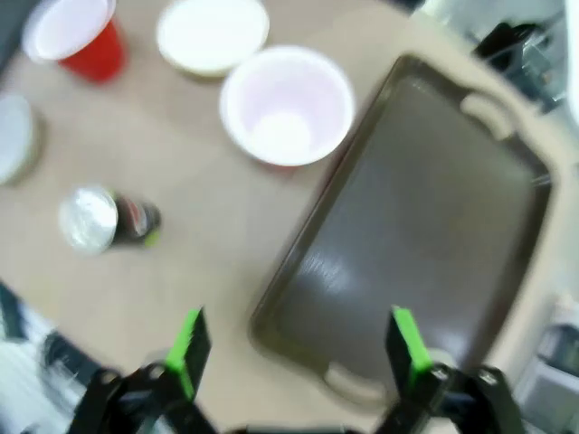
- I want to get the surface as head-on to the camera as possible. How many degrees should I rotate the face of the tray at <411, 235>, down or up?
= 0°.
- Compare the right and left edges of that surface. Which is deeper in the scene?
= The right edge.
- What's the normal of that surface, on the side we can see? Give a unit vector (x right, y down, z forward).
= x=0.09, y=-0.05, z=-0.99
